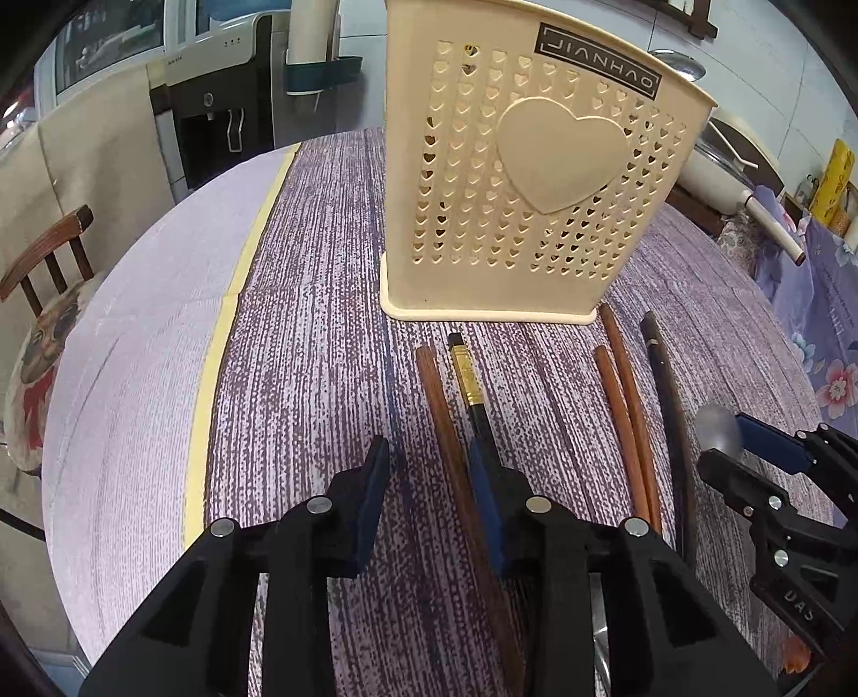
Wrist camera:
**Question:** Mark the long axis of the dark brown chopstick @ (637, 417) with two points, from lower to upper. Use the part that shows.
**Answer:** (656, 535) and (602, 303)

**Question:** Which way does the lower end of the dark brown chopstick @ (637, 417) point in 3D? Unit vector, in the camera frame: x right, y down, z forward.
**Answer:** [-0.07, 0.79, -0.62]

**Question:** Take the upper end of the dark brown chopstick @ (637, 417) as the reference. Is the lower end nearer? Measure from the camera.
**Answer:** Yes.

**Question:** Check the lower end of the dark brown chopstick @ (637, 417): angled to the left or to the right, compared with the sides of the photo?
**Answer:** Right.

